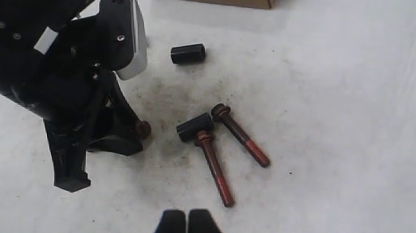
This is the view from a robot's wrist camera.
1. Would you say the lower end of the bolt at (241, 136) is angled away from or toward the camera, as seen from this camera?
toward
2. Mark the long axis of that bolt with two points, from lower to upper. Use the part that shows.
(268, 166) and (214, 106)
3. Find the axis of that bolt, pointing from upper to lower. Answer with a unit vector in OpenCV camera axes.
x=0.59, y=0.67, z=-0.45
